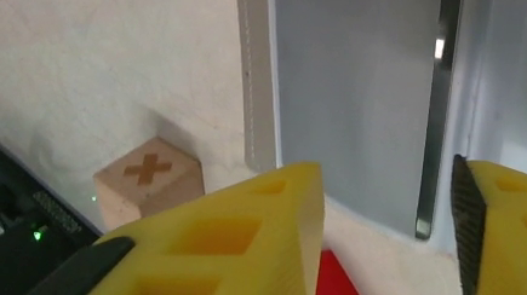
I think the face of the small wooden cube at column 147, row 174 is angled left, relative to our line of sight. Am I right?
yes

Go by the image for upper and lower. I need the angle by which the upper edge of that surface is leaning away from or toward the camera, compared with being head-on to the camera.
away from the camera by 47 degrees

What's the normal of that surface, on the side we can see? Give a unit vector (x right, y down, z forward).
[-0.08, -0.74, -0.67]

